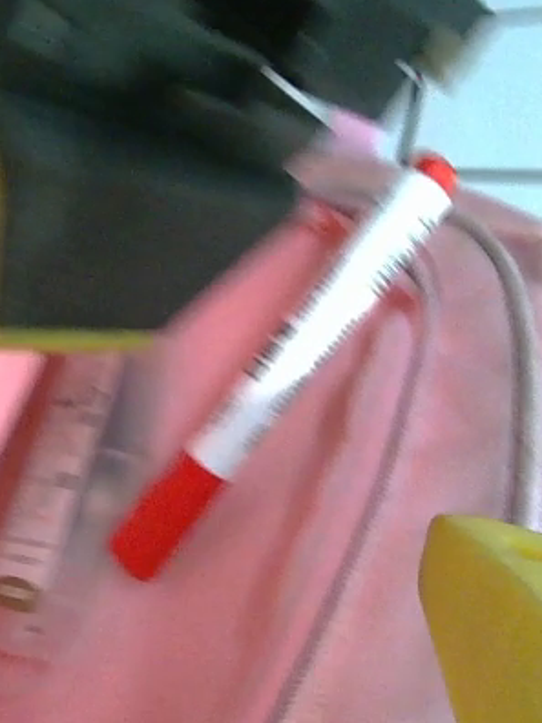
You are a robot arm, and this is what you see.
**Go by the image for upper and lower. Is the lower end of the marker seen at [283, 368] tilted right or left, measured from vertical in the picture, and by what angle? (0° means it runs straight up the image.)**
Left by 39°

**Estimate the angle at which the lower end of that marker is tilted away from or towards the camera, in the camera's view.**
Away by 6°

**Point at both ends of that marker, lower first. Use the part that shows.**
[123, 567] and [448, 162]

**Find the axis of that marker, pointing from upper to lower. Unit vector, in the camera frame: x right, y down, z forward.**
x=-0.62, y=0.78, z=0.09

